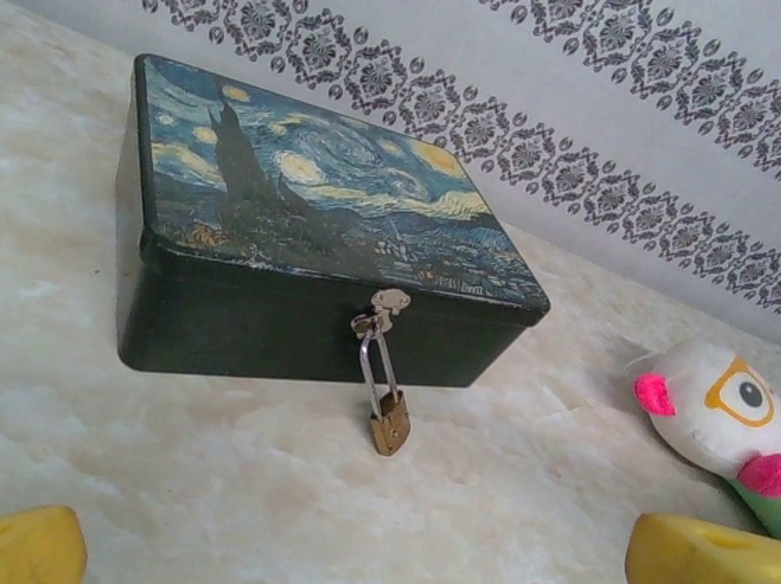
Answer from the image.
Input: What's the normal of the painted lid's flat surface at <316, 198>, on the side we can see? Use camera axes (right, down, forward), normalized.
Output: [0.47, -0.68, -0.56]
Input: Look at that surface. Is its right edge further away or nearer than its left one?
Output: further away
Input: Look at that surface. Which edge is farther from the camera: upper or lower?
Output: upper
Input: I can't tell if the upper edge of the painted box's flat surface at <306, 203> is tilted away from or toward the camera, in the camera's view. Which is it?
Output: away
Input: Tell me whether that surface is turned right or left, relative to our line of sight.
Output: right
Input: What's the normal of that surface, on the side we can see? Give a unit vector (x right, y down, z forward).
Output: [0.47, -0.68, -0.56]
